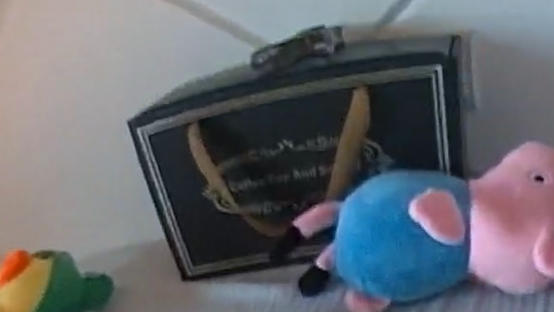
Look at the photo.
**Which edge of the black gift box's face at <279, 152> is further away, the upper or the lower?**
the lower edge

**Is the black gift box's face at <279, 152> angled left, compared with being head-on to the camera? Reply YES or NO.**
YES

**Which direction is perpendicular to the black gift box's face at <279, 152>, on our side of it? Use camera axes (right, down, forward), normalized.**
x=-0.27, y=0.36, z=-0.89

